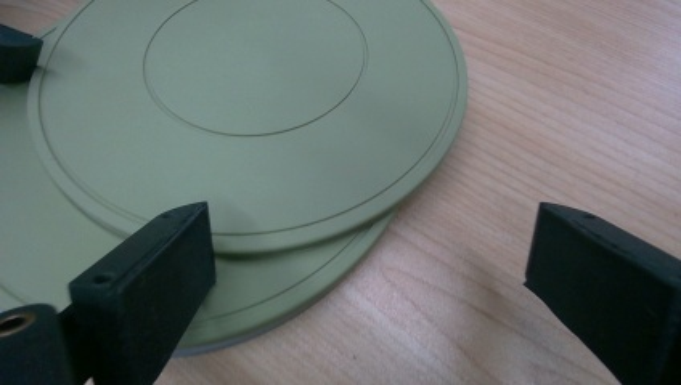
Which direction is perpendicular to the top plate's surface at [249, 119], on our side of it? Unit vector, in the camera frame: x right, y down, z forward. [0.04, -0.44, -0.90]
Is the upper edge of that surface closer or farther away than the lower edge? farther away
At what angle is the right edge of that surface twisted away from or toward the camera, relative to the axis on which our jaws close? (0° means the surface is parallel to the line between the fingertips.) away by 2 deg
